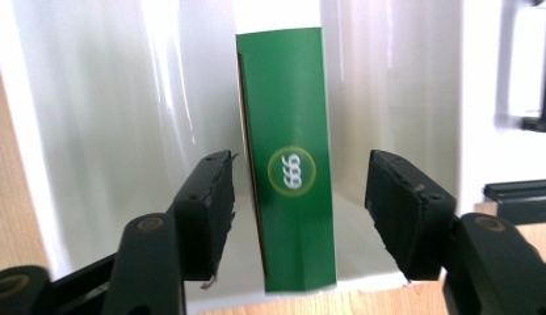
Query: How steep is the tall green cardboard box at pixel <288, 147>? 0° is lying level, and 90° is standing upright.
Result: 1 degree
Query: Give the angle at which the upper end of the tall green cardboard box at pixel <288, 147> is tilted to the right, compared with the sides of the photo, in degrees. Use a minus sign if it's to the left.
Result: -6
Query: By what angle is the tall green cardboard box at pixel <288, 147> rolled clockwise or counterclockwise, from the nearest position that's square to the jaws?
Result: CCW by 7 degrees
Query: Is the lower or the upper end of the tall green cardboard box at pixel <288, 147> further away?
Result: Lower
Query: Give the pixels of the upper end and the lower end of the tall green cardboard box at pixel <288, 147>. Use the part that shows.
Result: <273, 1> and <304, 290>
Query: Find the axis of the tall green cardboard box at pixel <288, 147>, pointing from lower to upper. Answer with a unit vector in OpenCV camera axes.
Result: (-0.12, -0.98, -0.16)
